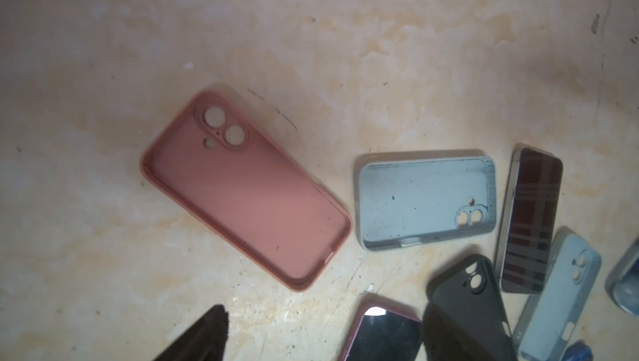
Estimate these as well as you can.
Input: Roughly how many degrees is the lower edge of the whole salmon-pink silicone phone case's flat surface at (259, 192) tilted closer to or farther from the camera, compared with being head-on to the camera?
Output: 4° farther.
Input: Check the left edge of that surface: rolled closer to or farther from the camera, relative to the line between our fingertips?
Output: Closer.
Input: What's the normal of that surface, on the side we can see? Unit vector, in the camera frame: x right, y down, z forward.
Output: [0.25, 0.02, -0.97]
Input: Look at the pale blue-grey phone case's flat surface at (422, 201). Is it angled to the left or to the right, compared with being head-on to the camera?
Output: Right.
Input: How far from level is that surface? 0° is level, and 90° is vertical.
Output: 0°.
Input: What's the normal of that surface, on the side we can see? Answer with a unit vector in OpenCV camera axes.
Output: [0.24, 0.02, -0.97]
